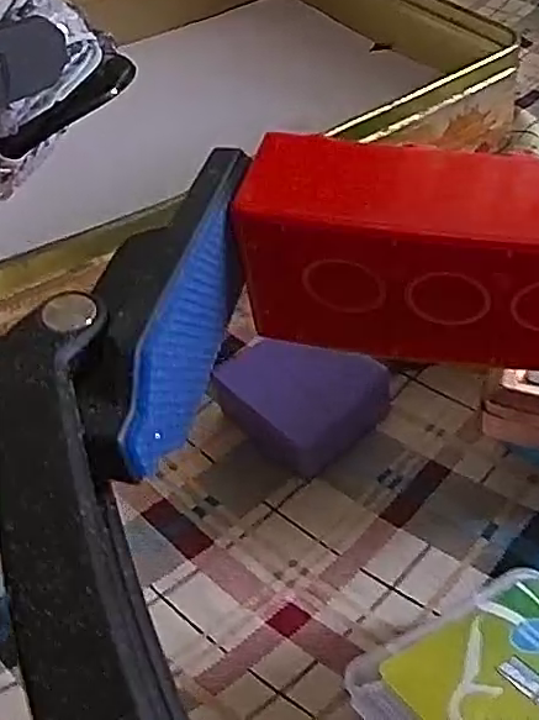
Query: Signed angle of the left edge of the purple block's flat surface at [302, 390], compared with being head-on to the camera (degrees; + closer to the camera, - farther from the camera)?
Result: -5
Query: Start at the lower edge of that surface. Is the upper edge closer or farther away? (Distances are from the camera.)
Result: Farther away
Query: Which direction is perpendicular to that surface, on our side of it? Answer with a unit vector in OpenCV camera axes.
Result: [-0.10, -0.63, -0.77]
